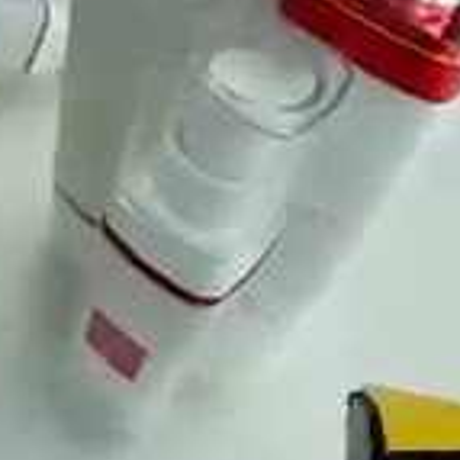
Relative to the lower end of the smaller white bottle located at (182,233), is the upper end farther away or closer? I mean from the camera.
closer
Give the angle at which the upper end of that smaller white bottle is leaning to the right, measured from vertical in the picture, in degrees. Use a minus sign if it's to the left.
23
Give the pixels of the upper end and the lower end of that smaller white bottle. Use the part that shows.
(259,38) and (93,422)
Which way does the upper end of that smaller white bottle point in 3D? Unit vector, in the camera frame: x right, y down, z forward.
[0.32, -0.67, -0.67]
